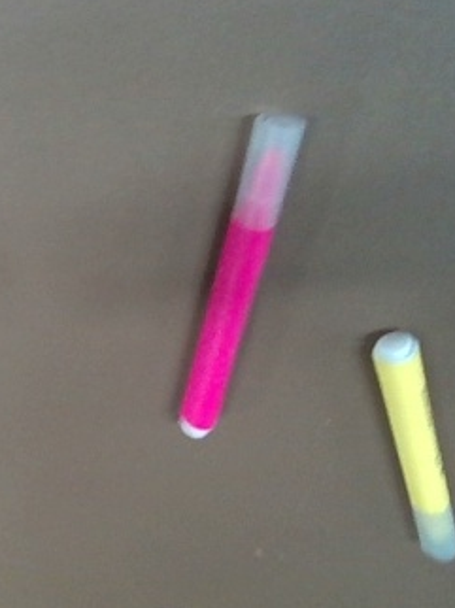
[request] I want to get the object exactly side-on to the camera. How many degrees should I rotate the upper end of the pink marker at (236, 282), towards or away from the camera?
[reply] Turn it 27° away from the camera.
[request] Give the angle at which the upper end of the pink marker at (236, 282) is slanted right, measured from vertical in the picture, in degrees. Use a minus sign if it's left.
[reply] 15
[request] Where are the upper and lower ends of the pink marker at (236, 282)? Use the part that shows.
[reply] (282, 114) and (193, 437)
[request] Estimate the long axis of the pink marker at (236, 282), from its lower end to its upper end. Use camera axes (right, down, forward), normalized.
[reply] x=0.22, y=-0.86, z=-0.47
